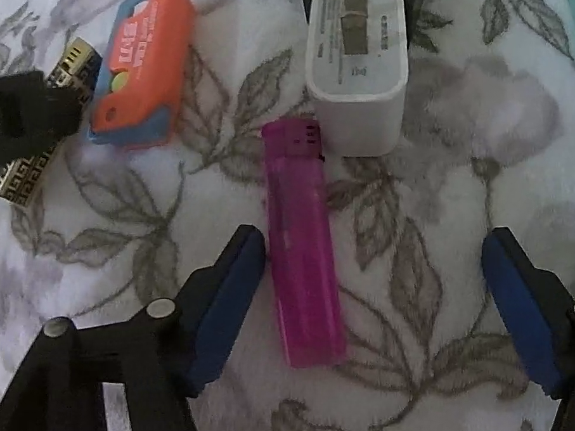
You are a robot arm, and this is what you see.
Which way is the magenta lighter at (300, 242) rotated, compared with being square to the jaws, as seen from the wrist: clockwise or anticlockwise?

anticlockwise

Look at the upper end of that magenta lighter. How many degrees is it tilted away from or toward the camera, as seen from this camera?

away from the camera by 9 degrees

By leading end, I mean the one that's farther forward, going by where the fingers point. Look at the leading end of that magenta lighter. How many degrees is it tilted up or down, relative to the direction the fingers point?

up by 51 degrees

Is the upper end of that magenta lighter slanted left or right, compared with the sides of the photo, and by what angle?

left by 5 degrees

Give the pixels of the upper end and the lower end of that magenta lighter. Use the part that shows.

(292, 117) and (313, 367)

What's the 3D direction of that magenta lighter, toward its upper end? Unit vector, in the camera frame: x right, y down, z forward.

[-0.06, -0.98, 0.20]

